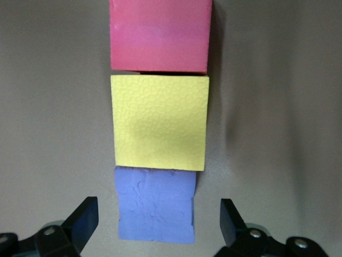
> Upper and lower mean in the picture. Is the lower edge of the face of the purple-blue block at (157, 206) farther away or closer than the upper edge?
Farther away.
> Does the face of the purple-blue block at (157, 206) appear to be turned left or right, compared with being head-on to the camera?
Left.
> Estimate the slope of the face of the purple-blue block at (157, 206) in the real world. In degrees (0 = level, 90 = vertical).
4 degrees.
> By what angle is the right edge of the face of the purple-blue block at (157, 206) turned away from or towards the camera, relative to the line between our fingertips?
5 degrees towards.
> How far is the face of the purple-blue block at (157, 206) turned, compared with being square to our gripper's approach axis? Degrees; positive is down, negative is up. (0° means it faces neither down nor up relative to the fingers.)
8
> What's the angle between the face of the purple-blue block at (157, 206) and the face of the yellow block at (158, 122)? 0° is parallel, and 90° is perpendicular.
2 degrees.
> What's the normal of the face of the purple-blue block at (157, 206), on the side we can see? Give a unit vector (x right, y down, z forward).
[-0.09, 0.21, -0.97]
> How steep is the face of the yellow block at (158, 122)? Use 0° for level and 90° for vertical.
5 degrees.
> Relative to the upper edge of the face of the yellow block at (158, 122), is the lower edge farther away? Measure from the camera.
Yes.
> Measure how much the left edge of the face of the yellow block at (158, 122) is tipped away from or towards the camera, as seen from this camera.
10 degrees away.
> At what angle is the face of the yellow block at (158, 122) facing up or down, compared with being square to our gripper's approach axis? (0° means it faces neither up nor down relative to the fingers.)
8 degrees down.
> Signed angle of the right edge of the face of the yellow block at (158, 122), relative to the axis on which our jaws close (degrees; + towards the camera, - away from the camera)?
6
